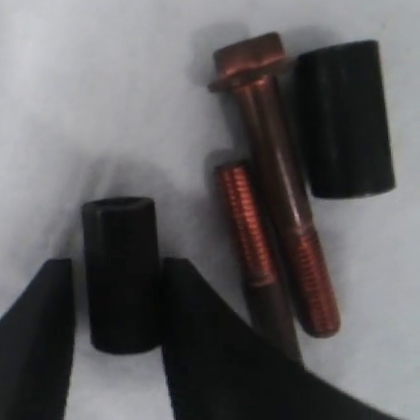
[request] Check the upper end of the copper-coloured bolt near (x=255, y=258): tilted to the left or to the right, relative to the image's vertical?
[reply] To the left
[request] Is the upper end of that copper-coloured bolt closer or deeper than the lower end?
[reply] Closer
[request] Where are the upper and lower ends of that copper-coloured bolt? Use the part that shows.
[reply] (x=228, y=163) and (x=285, y=364)
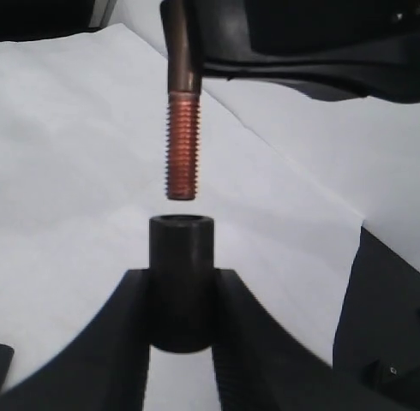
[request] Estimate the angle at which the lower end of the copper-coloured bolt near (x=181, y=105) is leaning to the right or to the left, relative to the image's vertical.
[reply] To the right by 1 degree
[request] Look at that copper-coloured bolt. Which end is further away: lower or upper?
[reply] The upper end
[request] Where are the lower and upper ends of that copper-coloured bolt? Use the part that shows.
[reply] (x=183, y=200) and (x=179, y=0)
